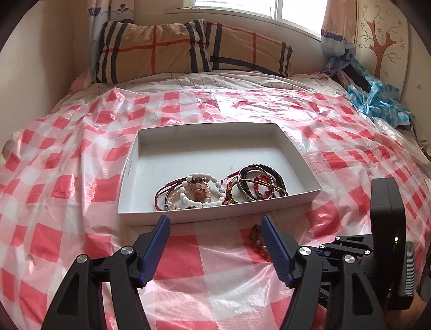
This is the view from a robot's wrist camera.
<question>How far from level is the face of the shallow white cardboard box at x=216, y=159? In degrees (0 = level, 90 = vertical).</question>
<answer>3°</answer>
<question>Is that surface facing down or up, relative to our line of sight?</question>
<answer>up</answer>
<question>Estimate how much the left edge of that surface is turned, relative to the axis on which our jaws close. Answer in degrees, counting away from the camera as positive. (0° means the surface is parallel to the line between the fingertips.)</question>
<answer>-3</answer>
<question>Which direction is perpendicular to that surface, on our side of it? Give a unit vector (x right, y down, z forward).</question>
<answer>(0.07, -0.71, -0.71)</answer>
